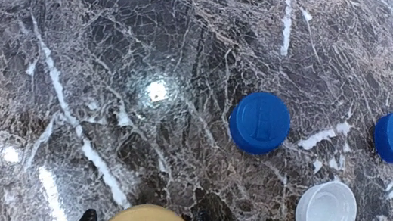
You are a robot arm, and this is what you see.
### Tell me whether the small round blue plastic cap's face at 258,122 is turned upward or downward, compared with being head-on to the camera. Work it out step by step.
Normal (right, down, forward): (0.03, -0.30, -0.95)
Result: Up.

